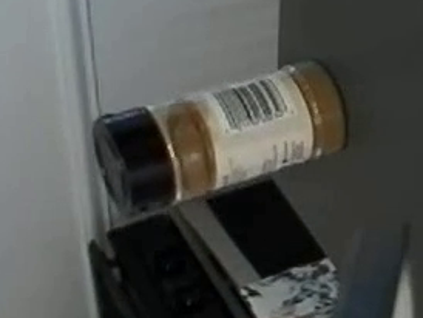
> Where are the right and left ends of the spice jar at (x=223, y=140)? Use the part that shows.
(x=343, y=101) and (x=97, y=182)
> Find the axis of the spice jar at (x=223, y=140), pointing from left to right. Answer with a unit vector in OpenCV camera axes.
(0.92, -0.32, 0.23)
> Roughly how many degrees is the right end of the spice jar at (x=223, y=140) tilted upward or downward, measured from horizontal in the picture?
Upward by 18 degrees.
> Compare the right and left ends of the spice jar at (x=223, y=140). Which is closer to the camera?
The left end.
